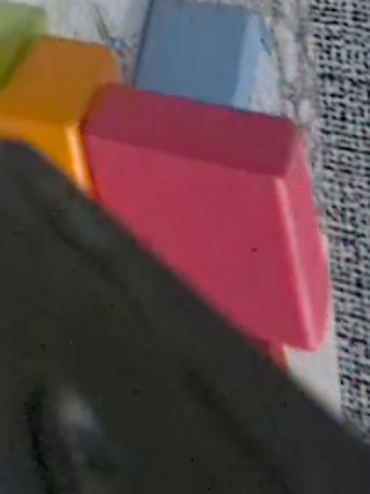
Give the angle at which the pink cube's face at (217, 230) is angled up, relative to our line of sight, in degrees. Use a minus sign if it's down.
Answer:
-37
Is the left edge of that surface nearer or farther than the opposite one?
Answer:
Farther
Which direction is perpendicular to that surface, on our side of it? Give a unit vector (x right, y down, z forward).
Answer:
[-0.26, 0.59, -0.76]
